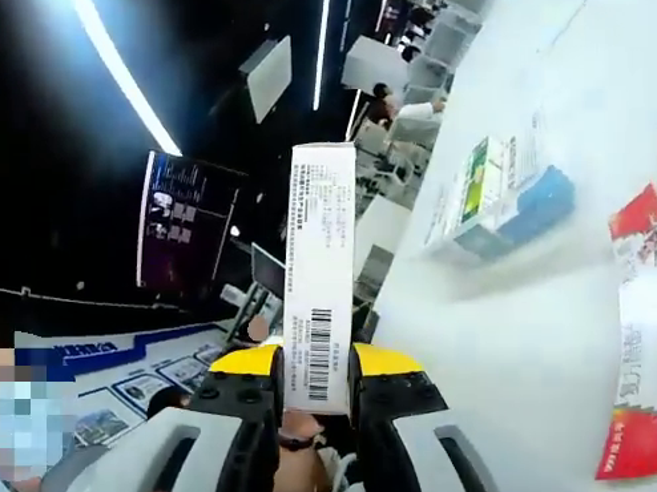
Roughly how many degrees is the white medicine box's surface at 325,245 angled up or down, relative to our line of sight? 7 deg up.
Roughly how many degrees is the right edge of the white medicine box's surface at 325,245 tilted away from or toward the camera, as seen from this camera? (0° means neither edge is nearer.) 3 deg toward the camera.
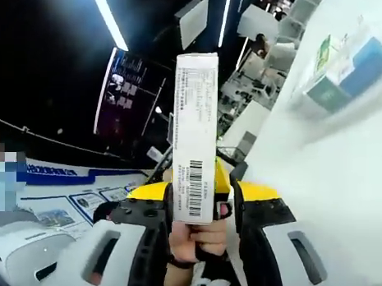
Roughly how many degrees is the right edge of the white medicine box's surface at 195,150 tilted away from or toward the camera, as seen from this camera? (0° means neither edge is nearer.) 6 deg toward the camera.
